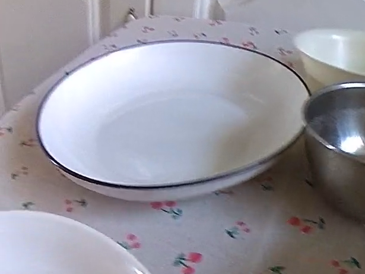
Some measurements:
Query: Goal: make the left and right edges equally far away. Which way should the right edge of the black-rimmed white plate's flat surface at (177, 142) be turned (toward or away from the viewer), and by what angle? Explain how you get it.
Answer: Normal (right, down, forward): x=-0.03, y=-0.84, z=-0.54
Result: Turn it 4° away from the viewer.
